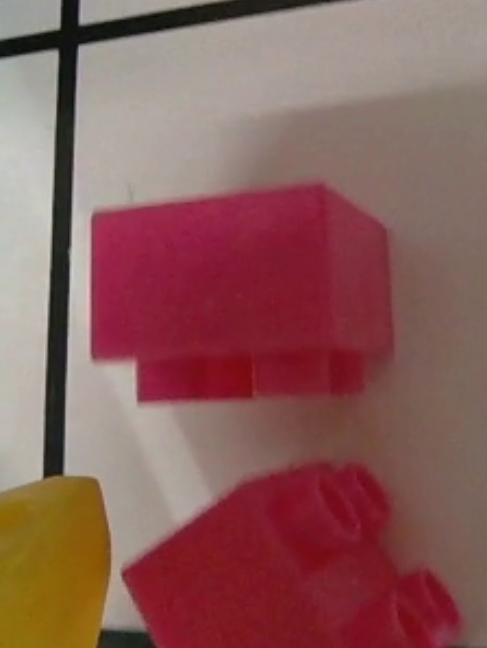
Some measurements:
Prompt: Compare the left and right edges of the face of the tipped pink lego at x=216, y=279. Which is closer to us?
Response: Right.

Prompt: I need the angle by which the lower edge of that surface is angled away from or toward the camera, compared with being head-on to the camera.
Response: Toward by 7 degrees.

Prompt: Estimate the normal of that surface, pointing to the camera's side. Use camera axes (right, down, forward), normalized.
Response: x=-0.39, y=-0.06, z=-0.92

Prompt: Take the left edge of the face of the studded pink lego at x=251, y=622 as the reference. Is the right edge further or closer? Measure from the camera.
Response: Closer.

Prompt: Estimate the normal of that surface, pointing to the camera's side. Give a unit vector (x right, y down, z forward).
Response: x=-0.37, y=-0.09, z=-0.92

